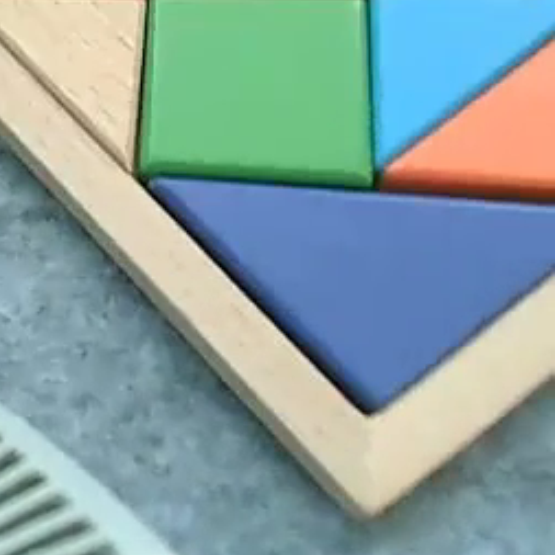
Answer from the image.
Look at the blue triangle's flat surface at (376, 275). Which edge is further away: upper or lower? Upper.
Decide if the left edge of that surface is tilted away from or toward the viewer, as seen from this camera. Toward.
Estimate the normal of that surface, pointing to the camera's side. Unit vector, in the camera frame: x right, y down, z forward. (0.16, -0.27, -0.95)
